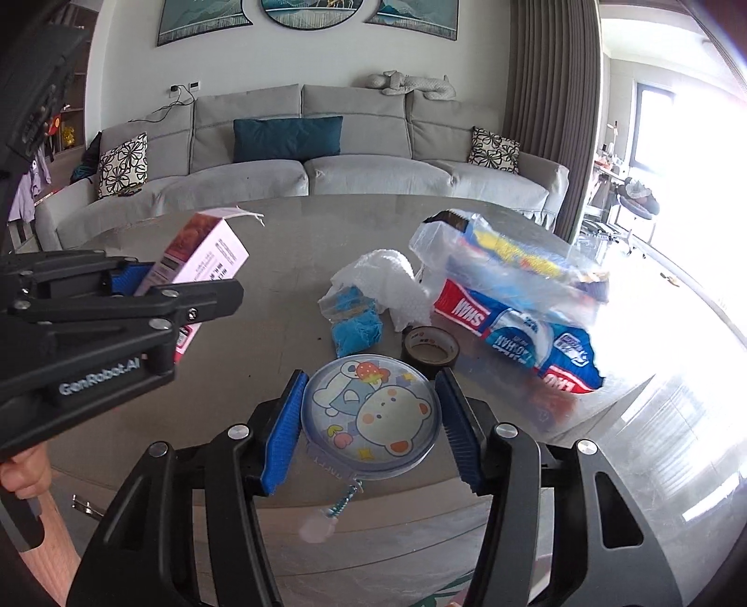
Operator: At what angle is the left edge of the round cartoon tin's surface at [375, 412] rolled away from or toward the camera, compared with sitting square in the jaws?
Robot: 2 deg toward
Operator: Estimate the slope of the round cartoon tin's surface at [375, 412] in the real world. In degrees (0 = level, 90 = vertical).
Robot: 6 deg
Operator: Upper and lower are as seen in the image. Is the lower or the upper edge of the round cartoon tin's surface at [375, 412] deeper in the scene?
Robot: upper
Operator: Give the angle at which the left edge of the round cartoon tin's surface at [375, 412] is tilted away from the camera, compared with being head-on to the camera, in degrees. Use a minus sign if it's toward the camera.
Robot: -3
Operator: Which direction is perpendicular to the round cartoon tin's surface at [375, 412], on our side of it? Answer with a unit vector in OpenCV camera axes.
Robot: (0.04, -0.76, -0.65)
